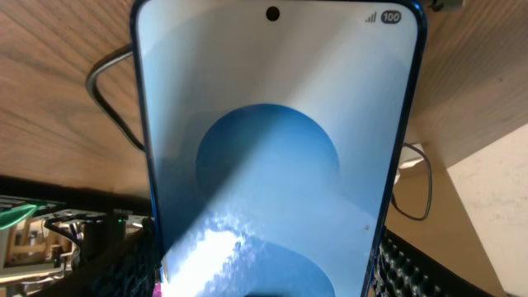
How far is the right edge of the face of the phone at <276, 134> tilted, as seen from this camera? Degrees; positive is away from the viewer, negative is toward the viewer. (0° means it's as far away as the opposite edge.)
0
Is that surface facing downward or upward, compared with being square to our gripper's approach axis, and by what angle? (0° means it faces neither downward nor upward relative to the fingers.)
5 degrees upward
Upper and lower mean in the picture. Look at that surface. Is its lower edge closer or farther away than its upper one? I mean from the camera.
farther away
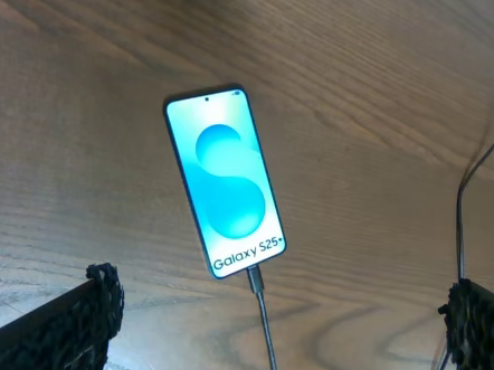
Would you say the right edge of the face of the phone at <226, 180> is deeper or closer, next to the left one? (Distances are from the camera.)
deeper
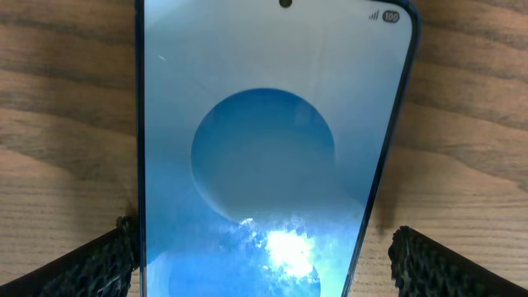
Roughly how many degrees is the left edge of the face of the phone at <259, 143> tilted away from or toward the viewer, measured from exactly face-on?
2 degrees toward the viewer
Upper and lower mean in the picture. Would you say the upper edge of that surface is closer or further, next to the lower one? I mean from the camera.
closer
